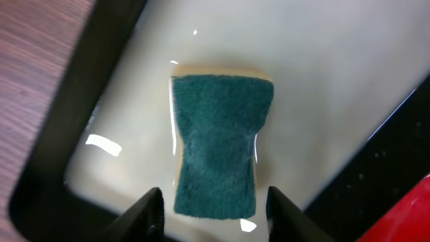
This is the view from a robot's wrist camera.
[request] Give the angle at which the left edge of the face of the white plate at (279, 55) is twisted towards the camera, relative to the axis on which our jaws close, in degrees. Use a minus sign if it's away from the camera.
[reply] 2
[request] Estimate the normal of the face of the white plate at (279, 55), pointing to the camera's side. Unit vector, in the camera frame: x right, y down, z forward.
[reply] (0.03, 0.31, -0.95)
